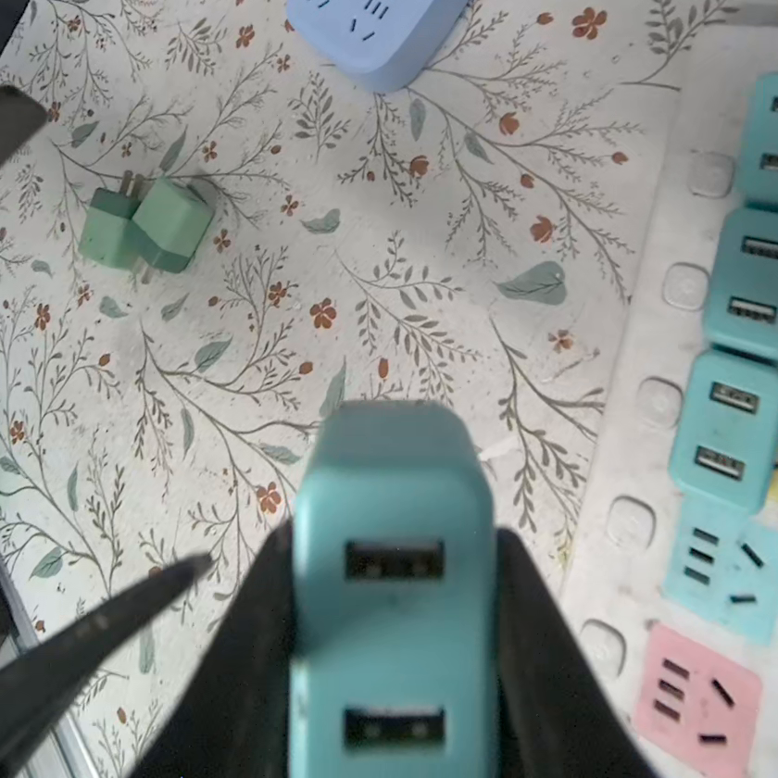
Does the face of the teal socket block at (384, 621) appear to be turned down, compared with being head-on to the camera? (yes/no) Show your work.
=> Normal (right, down, forward): (-0.02, 0.15, -0.99)
Result: yes
